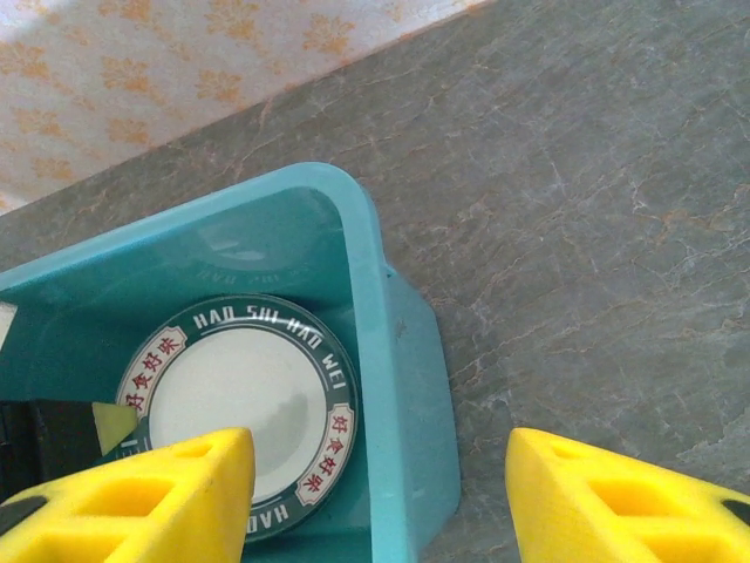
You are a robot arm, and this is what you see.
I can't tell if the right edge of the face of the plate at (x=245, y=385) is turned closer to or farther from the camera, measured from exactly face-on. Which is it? closer to the camera
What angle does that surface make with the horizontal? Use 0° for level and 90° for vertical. 24°
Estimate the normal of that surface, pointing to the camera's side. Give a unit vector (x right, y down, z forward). (-0.08, -0.02, -1.00)
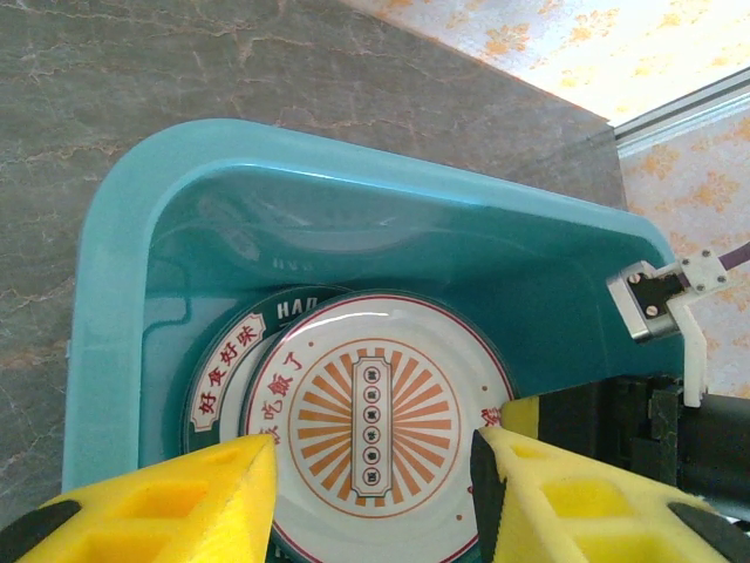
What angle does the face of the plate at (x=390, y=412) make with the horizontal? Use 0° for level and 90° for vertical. 27°
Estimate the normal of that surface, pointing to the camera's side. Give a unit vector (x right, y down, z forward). (0.15, -0.24, -0.96)
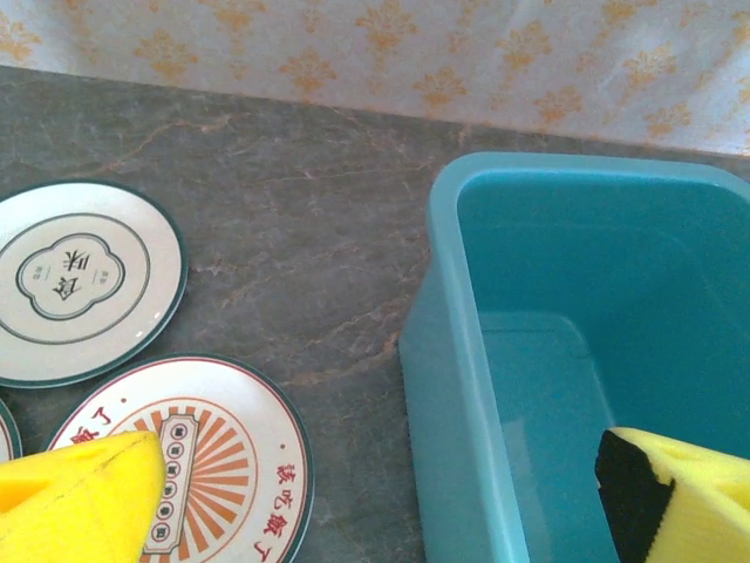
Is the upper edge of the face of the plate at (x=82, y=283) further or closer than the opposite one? further
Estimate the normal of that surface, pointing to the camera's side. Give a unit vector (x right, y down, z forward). (0.17, -0.45, -0.88)
